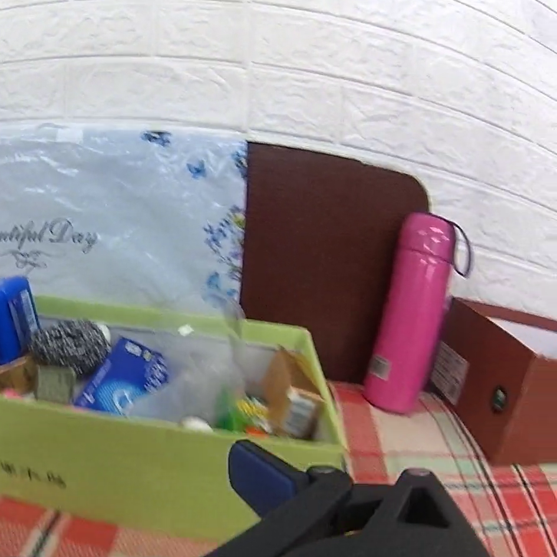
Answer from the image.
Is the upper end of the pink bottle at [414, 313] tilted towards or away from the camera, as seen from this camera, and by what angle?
0°
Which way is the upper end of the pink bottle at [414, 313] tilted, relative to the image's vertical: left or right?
right
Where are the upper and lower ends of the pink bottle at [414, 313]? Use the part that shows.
[431, 213] and [386, 410]
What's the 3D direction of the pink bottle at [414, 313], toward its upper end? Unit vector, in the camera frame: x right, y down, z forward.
(0.22, -0.97, 0.00)
